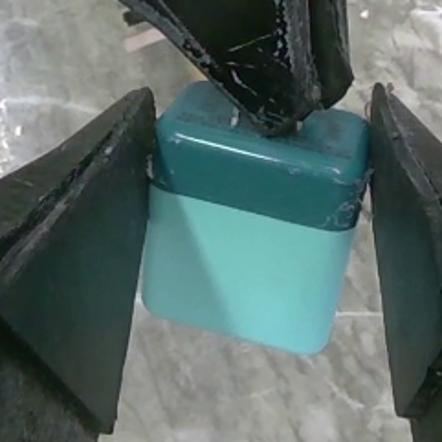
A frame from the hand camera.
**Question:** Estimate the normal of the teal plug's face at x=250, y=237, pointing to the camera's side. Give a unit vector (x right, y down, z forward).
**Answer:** (-0.22, 0.56, -0.80)

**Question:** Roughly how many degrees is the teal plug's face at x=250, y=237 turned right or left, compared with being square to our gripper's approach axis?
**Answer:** left by 9°

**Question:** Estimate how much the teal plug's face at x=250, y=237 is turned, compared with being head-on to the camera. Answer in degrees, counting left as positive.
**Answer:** 13

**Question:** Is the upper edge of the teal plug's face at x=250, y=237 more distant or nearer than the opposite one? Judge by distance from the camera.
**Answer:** nearer

